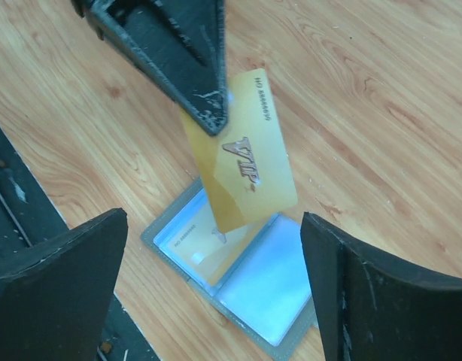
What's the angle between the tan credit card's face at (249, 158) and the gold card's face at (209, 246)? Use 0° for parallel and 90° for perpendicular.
33°

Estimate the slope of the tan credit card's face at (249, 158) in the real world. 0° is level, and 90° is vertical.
32°

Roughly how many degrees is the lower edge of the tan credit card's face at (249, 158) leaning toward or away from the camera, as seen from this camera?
3° away

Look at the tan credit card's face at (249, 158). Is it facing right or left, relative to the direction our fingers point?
right

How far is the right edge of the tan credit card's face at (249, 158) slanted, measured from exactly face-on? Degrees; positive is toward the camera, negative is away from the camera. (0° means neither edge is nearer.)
-15

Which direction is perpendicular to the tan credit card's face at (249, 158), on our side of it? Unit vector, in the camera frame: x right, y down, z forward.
[0.21, 0.12, -0.97]

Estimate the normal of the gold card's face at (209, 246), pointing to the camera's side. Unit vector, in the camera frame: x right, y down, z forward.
[0.10, -0.43, -0.90]

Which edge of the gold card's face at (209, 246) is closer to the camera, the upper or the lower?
lower

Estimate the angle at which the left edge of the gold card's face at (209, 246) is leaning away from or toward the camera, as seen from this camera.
3° toward

